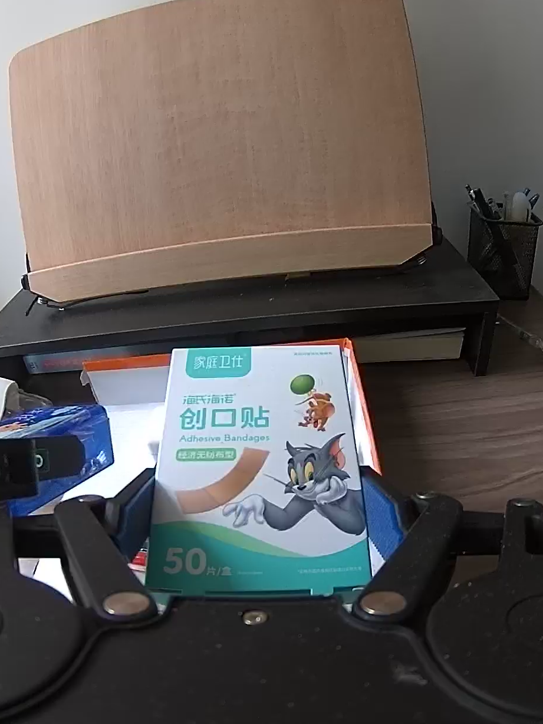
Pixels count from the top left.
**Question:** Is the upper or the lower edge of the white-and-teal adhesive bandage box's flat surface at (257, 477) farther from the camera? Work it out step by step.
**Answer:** Normal (right, down, forward): [0.02, -0.67, -0.75]
Result: The upper edge.

